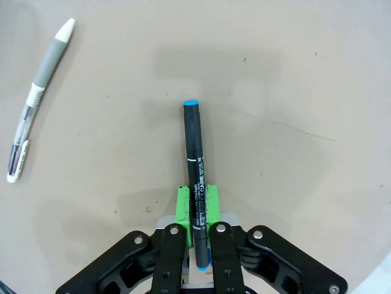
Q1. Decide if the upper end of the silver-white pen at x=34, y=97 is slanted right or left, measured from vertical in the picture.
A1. Right.

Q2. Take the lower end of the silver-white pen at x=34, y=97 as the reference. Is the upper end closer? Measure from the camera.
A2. Yep.

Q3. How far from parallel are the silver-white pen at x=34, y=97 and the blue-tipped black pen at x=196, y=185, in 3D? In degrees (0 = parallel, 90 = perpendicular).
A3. 39°.

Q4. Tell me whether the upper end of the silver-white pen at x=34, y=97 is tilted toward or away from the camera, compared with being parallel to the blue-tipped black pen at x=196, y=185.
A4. Toward.

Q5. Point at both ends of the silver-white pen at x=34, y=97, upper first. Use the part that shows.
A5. x=73, y=18 and x=11, y=182

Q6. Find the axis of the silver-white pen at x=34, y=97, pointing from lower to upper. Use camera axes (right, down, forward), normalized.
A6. (0.57, -0.79, -0.22)

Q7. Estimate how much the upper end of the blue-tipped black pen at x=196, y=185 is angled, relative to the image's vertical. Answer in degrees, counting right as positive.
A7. -4

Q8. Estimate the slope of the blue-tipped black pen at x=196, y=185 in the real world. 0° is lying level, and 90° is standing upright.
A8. 8°.

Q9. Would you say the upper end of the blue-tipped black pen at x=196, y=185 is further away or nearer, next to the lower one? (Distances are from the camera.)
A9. Nearer.

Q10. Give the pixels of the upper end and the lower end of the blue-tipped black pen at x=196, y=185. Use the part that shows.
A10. x=190, y=100 and x=202, y=270

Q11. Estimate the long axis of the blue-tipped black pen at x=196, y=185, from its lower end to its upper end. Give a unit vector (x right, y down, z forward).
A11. (-0.07, -0.99, -0.13)

